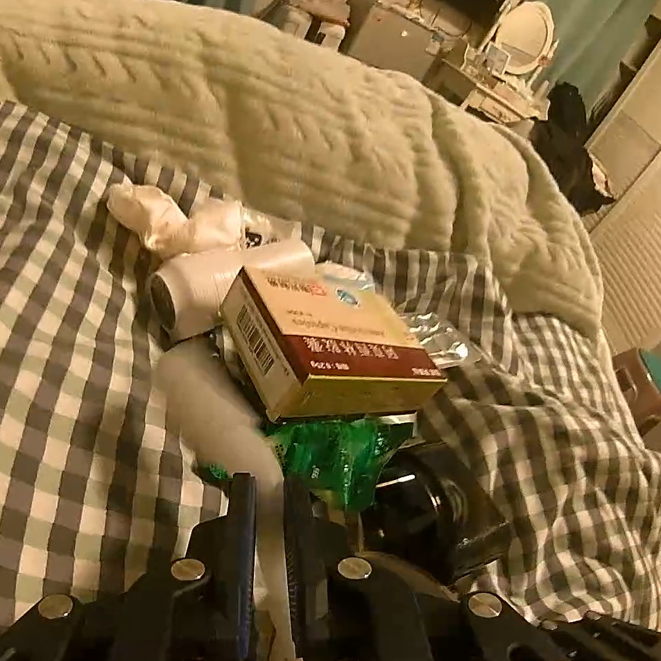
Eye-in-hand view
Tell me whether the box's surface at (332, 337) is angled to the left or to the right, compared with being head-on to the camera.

Right.

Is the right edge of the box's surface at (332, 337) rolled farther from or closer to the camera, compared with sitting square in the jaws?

Farther.

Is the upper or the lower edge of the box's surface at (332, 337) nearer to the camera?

Lower.

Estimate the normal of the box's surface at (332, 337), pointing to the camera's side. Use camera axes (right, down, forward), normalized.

(0.52, -0.71, -0.48)

